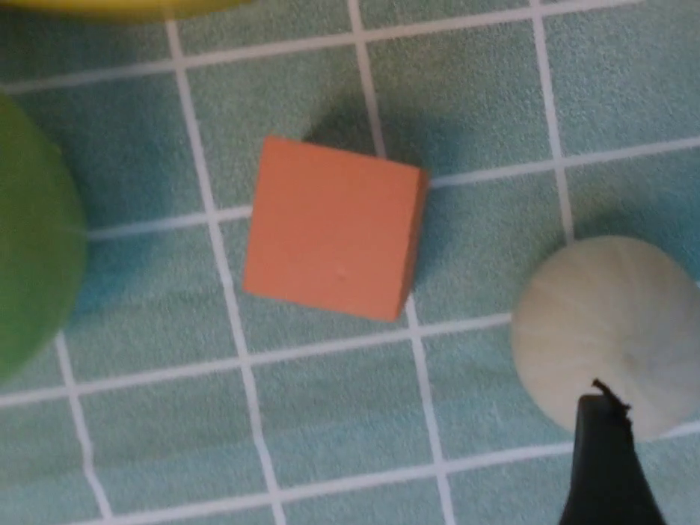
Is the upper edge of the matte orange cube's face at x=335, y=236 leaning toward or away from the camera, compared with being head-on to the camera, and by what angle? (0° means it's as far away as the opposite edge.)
3° toward the camera

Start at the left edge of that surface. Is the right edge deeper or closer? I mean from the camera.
closer

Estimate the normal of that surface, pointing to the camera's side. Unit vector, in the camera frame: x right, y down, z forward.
[-0.15, 0.10, -0.98]

